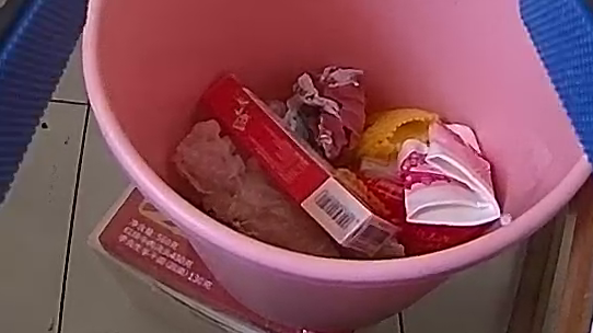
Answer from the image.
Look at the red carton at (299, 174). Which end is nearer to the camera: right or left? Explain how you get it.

Ends: left (212, 83); right (391, 260)
Axis, right to left (right, down, forward): x=-0.60, y=-0.64, z=0.49
Result: the right end

